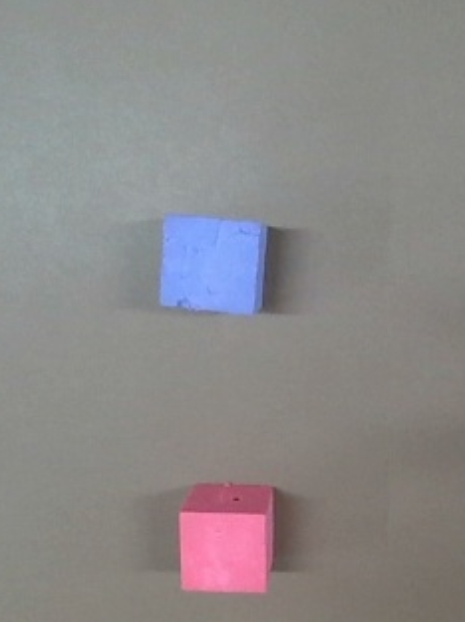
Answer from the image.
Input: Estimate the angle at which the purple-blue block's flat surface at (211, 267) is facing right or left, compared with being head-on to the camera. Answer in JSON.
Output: {"direction": "left", "degrees": 9}
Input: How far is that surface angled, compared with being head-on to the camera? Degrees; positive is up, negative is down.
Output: -1
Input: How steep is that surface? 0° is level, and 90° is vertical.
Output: 1 degree
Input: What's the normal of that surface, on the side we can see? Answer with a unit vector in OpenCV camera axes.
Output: [-0.13, 0.08, -0.99]
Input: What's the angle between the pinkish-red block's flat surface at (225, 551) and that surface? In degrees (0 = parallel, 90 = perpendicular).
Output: 1 degree
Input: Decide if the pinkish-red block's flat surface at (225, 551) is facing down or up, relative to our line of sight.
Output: Down
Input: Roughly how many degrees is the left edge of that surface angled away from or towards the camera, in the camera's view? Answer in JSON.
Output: {"direction": "away", "degrees": 9}
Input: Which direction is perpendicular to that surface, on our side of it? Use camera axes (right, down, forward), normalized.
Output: [-0.15, 0.09, -0.99]
